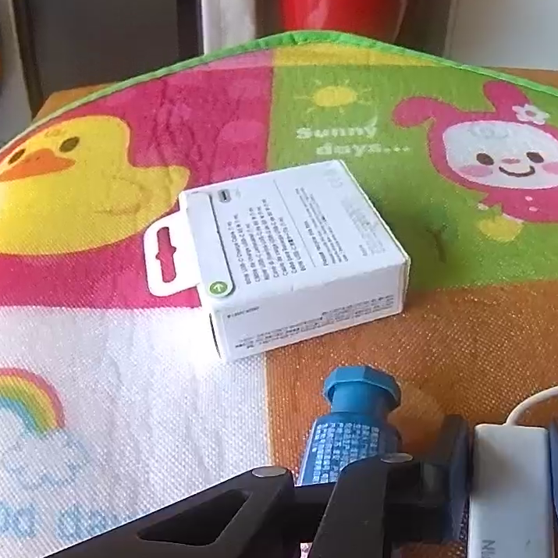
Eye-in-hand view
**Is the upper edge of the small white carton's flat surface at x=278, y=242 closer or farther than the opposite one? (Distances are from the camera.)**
farther

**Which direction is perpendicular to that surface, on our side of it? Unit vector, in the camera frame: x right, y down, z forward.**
(-0.05, -0.73, -0.68)

